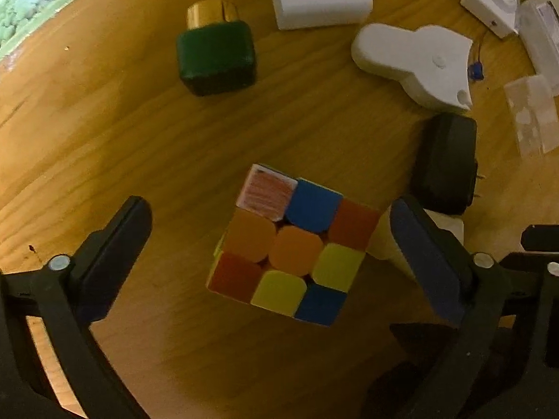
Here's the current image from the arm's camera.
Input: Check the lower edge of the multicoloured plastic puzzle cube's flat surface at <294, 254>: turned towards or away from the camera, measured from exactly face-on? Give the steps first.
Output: Normal (right, down, forward): x=0.08, y=0.12, z=-0.99
Result: Away.
